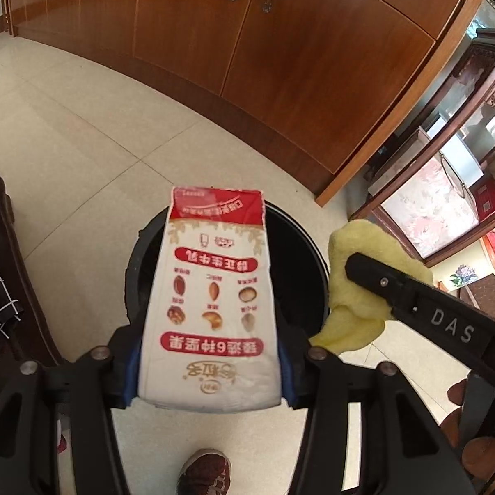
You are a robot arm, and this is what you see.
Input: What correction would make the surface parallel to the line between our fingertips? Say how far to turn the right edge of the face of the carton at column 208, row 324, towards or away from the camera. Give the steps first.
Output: Normal (right, down, forward): [0.21, -0.61, -0.76]
Line between the fingertips: [0.98, 0.00, 0.18]
Result: turn it 4 degrees towards the camera
